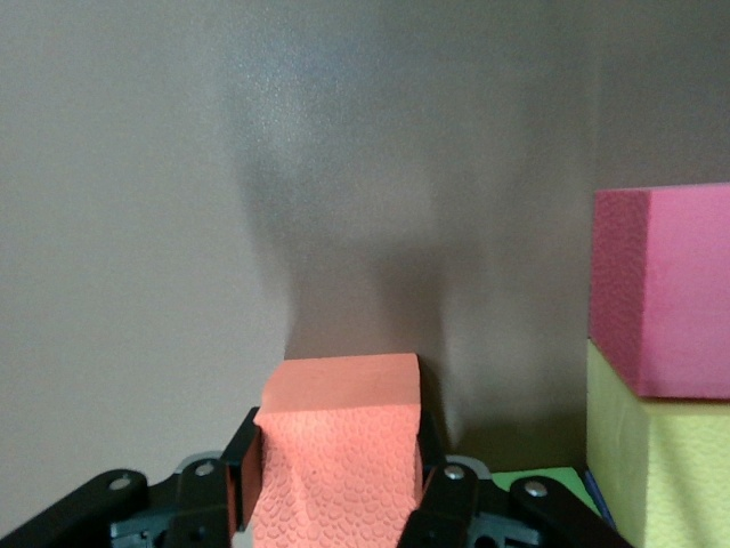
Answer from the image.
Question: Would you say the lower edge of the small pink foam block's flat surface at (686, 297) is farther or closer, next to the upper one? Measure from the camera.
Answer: farther

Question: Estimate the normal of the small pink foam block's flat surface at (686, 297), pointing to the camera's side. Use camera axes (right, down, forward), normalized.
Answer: (-0.22, 0.17, -0.96)

